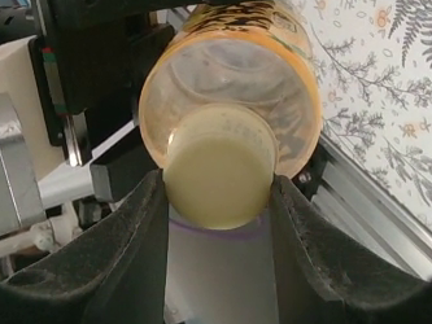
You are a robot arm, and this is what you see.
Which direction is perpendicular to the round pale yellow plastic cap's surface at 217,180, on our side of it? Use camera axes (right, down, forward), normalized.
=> x=0.01, y=0.25, z=-0.97
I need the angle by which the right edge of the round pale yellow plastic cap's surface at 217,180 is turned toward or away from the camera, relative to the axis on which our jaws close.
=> 2 degrees away from the camera
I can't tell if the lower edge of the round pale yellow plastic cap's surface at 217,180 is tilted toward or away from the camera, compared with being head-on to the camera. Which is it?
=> Away from the camera
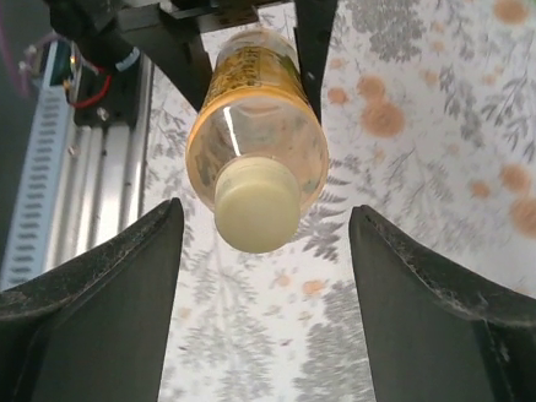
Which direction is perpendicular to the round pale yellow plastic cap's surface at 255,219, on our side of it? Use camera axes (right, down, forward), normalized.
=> x=0.08, y=0.47, z=-0.88
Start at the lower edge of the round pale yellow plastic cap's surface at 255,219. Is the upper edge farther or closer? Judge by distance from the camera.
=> Closer
